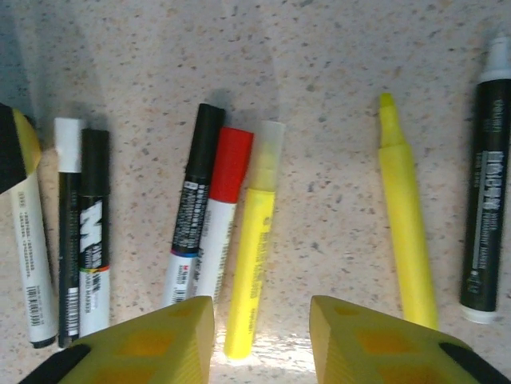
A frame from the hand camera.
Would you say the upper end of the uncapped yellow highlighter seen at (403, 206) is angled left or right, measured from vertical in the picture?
Left
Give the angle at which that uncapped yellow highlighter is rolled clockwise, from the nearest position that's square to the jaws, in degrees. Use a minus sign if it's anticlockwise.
-10
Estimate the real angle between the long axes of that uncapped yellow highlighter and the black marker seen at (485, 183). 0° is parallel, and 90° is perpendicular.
11 deg
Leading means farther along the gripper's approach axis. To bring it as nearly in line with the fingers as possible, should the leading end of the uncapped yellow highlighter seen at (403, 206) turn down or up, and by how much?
Turn it down by 66 deg
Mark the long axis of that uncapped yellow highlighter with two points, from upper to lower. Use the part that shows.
(385, 92) and (422, 328)
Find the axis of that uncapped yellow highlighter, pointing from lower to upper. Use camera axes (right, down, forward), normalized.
[-0.17, -0.98, -0.03]
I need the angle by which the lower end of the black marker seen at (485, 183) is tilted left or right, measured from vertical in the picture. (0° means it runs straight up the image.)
Left by 3 deg
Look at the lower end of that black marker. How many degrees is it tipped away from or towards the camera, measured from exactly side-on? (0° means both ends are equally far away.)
0 deg
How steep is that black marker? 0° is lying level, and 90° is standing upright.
2 deg
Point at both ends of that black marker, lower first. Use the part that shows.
(477, 323) and (492, 37)
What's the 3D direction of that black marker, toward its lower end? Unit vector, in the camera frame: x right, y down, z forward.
[-0.01, 1.00, 0.04]
